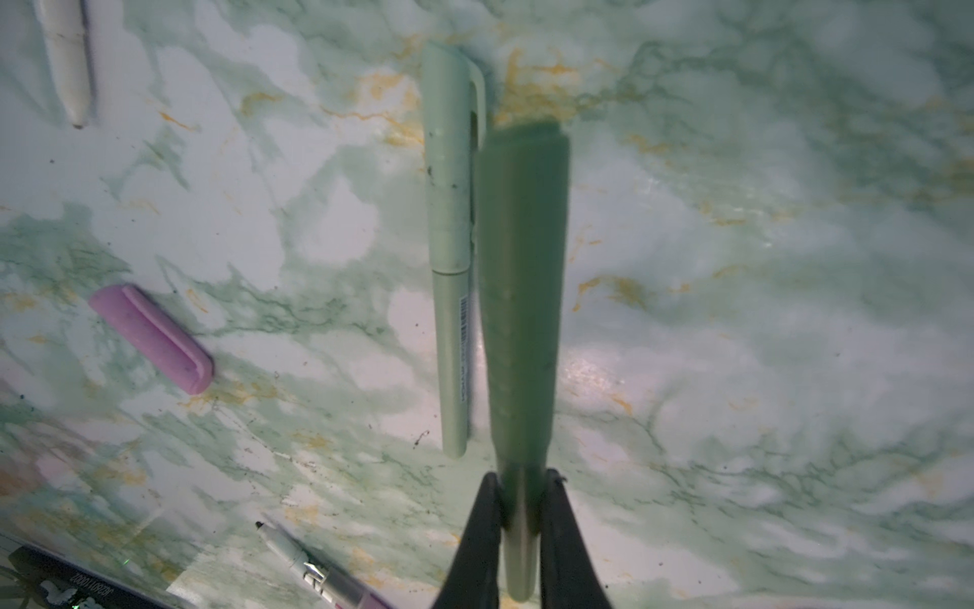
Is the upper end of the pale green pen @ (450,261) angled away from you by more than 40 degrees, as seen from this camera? no
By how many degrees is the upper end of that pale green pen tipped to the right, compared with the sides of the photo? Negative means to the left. -1
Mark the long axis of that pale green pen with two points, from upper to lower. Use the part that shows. (446,43) and (455,457)
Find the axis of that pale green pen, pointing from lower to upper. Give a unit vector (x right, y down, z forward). [0.02, -0.89, -0.46]
